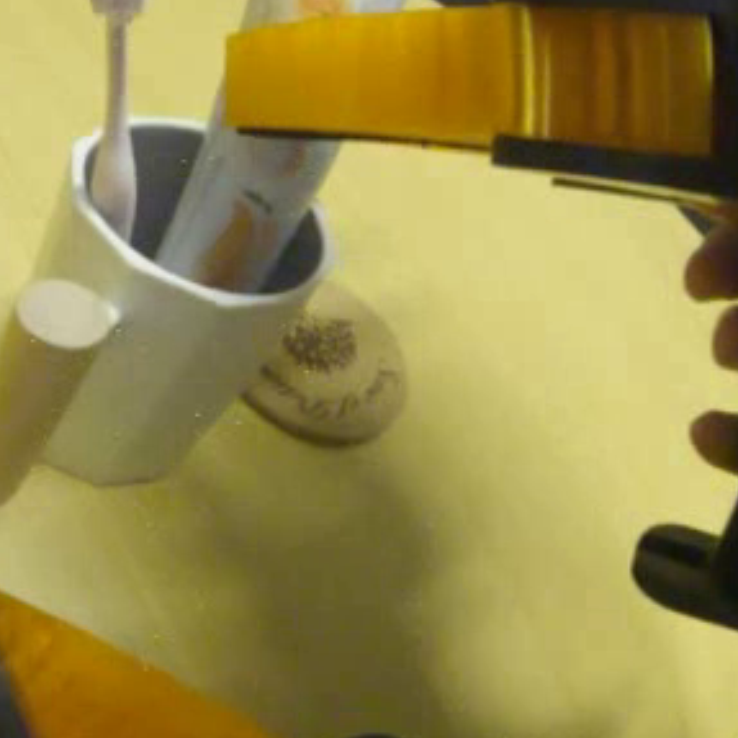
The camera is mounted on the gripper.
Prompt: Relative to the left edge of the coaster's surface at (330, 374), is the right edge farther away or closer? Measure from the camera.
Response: farther away

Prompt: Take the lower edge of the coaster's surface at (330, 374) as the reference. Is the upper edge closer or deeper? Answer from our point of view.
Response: deeper

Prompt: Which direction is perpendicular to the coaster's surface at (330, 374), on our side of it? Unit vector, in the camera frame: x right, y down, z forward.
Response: (0.59, -0.53, -0.61)

